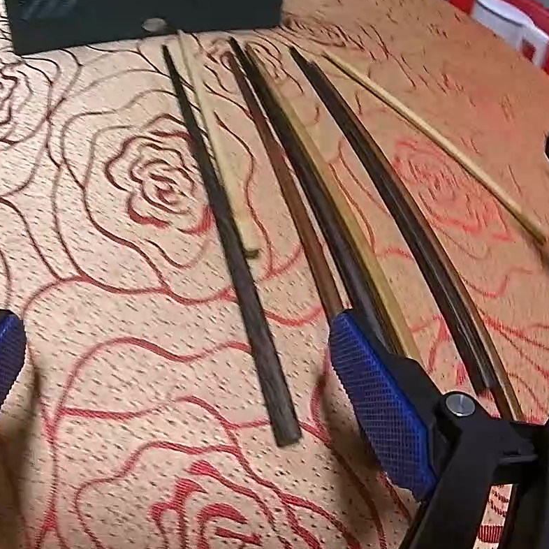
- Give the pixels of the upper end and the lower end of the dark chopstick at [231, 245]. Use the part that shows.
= [164, 45] and [291, 445]
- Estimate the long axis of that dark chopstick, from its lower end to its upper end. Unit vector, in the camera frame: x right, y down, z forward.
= x=-0.30, y=-0.81, z=0.50
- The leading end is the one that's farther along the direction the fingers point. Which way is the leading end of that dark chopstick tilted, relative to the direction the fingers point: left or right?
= Left.
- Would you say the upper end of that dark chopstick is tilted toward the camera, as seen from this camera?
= No.
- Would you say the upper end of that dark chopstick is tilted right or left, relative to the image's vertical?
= Left.
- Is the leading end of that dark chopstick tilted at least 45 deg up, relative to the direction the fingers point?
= No.
